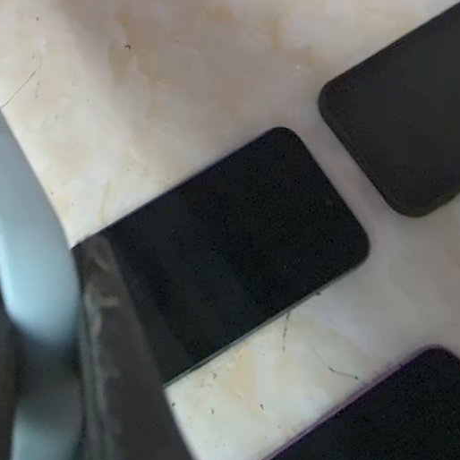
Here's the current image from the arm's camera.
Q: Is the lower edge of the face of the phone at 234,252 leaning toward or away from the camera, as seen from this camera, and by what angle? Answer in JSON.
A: {"direction": "toward", "degrees": 11}
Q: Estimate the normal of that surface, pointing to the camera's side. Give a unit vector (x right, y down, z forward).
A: (0.01, -0.21, -0.98)
